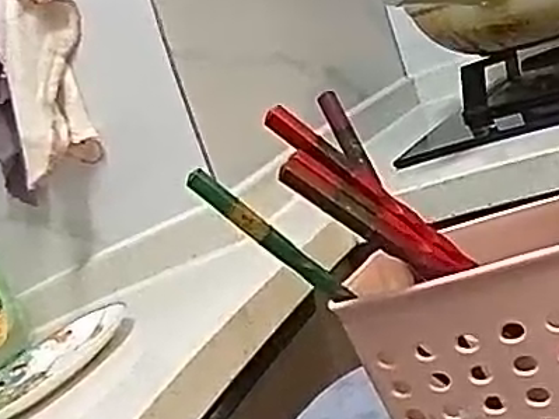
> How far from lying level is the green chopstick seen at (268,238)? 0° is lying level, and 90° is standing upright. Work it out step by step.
Ends: left (188,172); right (350,303)
Axis, right to left (right, down, forward): x=-0.77, y=-0.62, z=-0.15
Up: x=-0.42, y=-0.89, z=-0.15
Result: 65 degrees.
